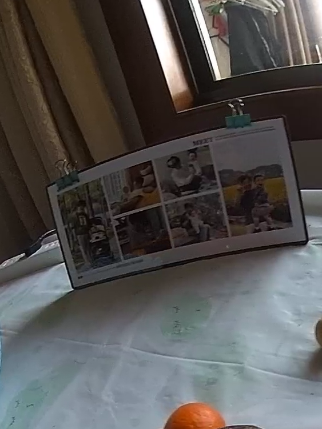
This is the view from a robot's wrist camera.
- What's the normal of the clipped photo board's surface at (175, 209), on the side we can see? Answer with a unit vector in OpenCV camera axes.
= (-0.32, 0.05, -0.95)
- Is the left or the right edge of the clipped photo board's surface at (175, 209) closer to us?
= right
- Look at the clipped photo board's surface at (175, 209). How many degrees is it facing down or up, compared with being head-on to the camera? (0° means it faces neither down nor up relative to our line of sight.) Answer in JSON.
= {"direction": "down", "degrees": 2}
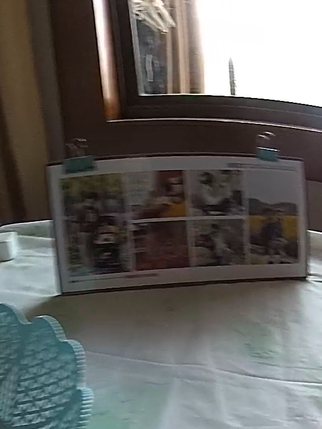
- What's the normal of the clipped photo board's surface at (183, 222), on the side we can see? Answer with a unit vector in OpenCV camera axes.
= (0.15, -0.03, -0.99)
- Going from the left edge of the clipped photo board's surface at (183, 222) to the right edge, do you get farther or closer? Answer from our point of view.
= farther
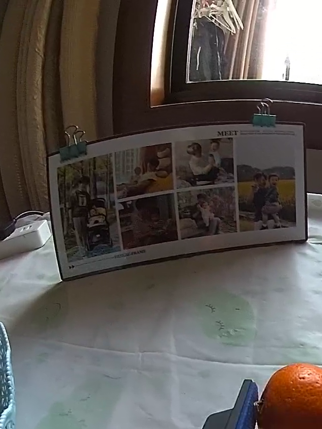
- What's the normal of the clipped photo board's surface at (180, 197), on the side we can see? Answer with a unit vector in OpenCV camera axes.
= (-0.06, 0.05, -1.00)
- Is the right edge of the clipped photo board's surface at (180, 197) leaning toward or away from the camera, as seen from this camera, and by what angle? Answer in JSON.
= {"direction": "none", "degrees": 0}
